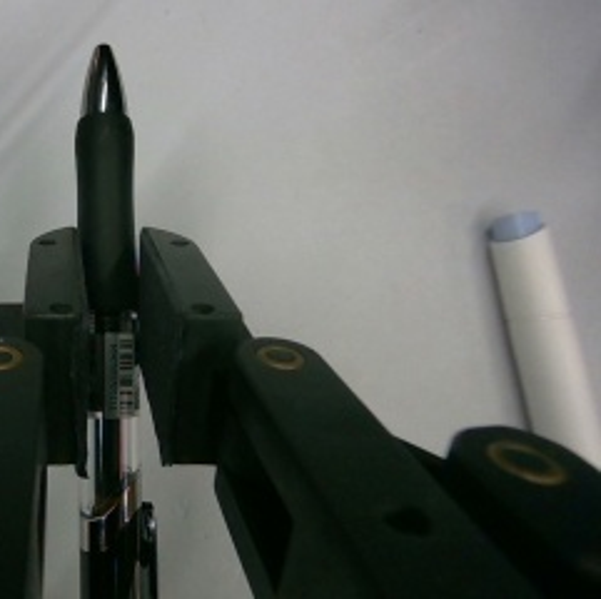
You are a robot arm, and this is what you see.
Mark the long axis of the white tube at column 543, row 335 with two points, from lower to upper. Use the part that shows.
column 579, row 465 and column 511, row 215

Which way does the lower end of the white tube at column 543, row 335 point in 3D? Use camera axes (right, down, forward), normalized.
(0.18, 0.98, -0.10)

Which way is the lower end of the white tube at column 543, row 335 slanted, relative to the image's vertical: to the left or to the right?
right

